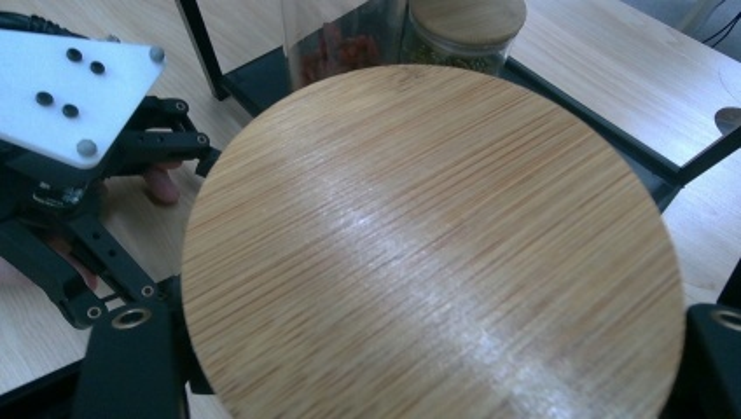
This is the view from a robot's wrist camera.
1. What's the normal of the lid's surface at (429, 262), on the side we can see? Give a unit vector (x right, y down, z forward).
(0.01, -0.47, -0.88)
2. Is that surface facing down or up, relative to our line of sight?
Up
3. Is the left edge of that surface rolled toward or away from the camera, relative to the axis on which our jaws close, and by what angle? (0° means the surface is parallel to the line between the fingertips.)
0 degrees
